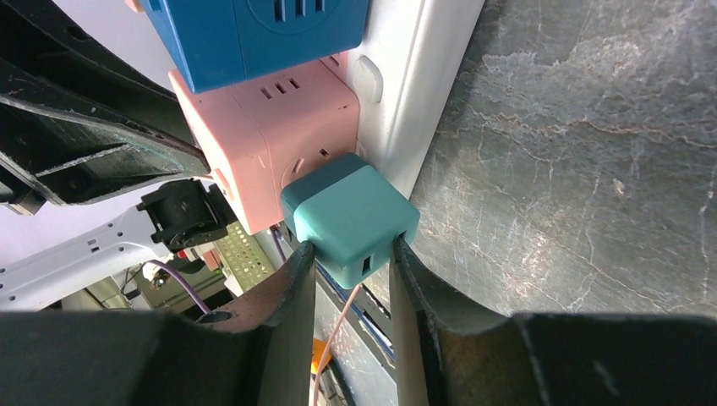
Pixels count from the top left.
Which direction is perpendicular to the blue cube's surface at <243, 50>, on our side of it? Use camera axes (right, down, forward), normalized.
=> x=0.62, y=0.68, z=-0.39
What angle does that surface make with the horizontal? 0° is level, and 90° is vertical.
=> 87 degrees.
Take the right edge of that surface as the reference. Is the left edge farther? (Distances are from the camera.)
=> No.
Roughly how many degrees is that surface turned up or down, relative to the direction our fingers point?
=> Down by 9 degrees.
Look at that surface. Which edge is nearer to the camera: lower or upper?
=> Upper.
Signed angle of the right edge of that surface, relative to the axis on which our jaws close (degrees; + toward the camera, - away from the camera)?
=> -38
